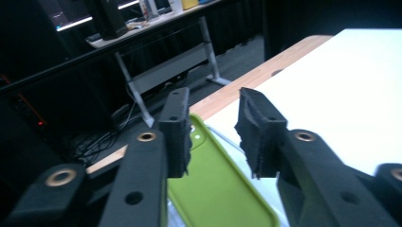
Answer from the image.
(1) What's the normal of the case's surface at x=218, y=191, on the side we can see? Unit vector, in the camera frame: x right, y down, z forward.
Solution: (0.02, -0.47, -0.88)
